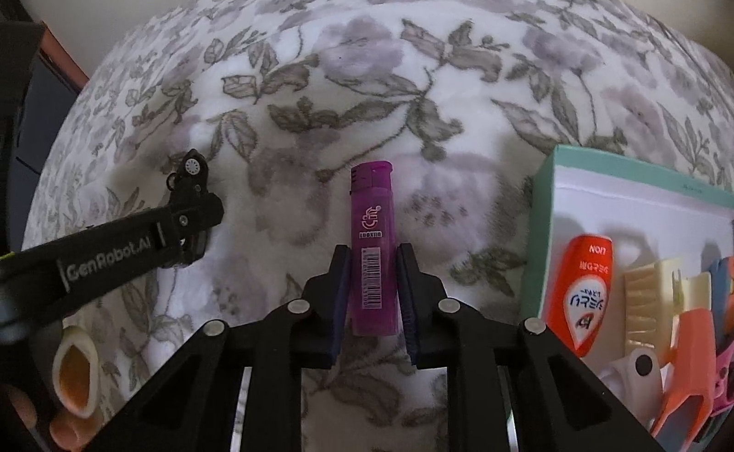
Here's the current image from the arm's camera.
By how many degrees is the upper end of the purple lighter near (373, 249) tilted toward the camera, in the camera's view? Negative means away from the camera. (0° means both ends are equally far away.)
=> -10
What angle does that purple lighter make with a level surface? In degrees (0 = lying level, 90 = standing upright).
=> 1°.
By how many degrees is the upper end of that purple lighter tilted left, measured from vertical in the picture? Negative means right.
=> 1
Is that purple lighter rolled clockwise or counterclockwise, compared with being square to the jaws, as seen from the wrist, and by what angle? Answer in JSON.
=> {"direction": "counterclockwise", "degrees": 2}
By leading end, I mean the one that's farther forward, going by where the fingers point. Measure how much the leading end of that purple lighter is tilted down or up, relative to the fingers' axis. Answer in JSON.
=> {"direction": "up", "degrees": 52}
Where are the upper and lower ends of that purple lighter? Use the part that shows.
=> (371, 161) and (375, 336)
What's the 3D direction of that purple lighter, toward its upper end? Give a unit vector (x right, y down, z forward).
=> x=-0.01, y=-0.97, z=0.24
